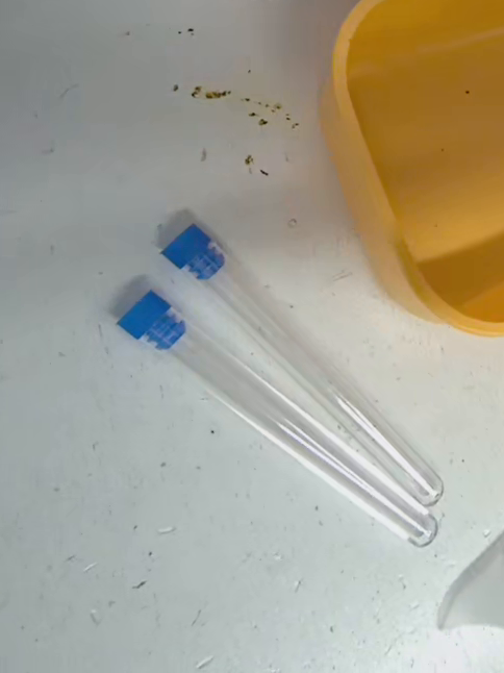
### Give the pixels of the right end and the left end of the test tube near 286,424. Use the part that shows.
431,541 and 136,302

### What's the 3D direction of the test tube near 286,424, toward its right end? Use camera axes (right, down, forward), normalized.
[0.75, 0.65, 0.14]

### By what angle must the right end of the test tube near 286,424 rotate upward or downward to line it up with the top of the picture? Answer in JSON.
{"turn": "up", "degrees": 39}

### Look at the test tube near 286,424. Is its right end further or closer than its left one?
further

